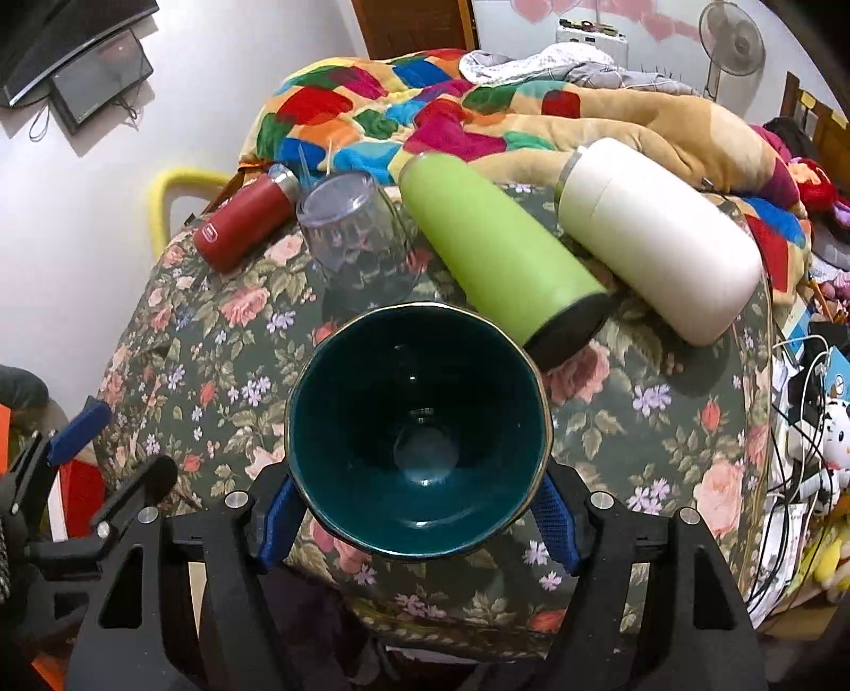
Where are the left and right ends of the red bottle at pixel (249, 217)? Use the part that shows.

(205, 259) and (297, 178)

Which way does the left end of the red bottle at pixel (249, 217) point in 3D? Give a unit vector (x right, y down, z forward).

(-0.70, 0.69, -0.18)

